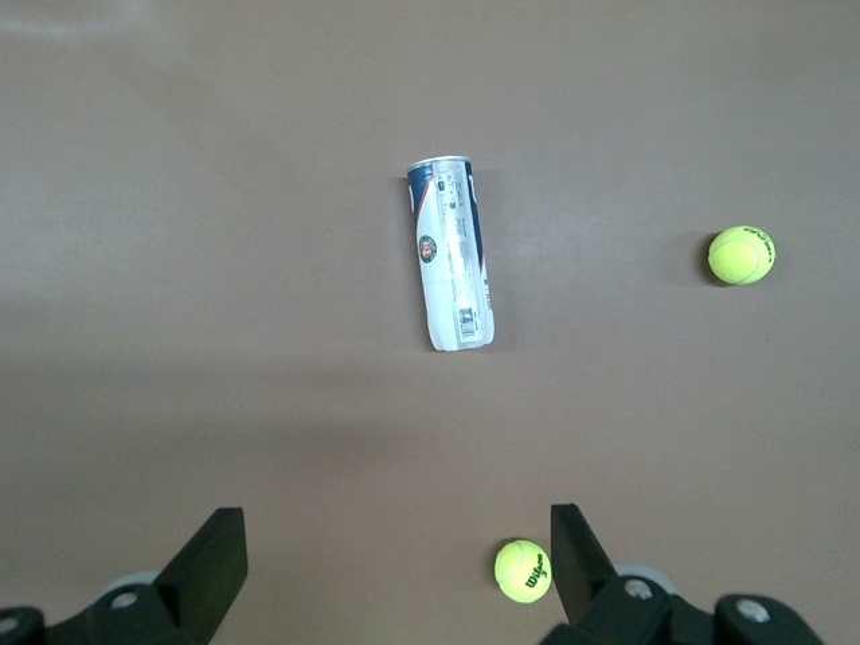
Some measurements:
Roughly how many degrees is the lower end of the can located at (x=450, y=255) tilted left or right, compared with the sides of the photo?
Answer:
9 deg right
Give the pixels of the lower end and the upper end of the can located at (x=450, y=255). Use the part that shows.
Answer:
(x=465, y=349) and (x=435, y=157)
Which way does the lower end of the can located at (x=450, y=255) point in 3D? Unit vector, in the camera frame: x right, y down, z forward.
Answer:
[0.16, 0.98, 0.08]
